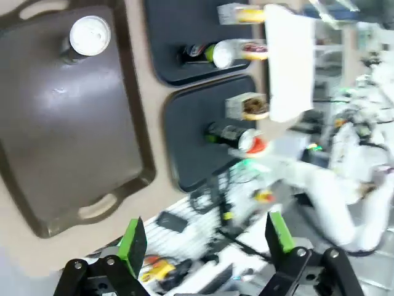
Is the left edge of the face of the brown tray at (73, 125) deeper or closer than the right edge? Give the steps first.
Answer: Normal (right, down, forward): [0.66, 0.26, -0.71]
Result: closer
